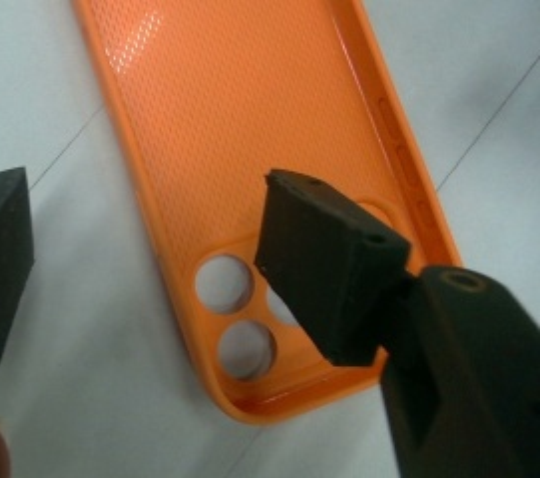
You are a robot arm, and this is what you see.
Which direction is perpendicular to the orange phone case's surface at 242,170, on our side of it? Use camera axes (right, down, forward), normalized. [0.41, -0.07, -0.91]
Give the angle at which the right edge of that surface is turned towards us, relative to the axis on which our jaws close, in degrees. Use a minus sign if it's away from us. -5
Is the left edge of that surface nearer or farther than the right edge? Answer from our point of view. nearer
